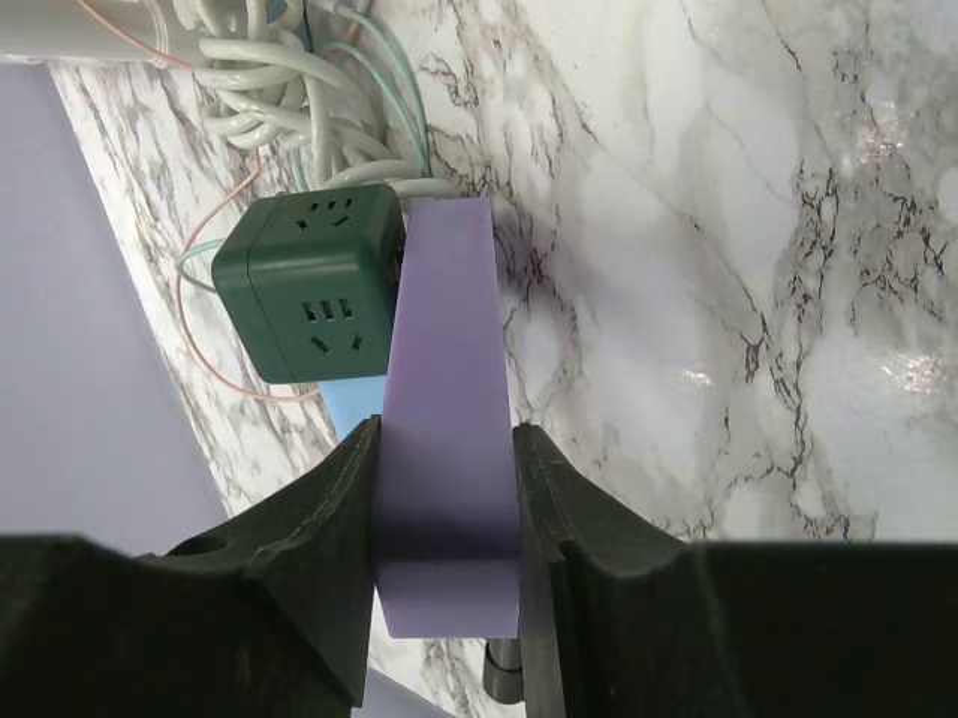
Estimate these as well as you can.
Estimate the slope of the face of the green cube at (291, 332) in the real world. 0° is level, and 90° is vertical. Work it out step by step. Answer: Normal (right, down, forward): (-0.05, 0.62, -0.78)
Up: (-0.67, 0.33, -0.67)
Result: 40 degrees
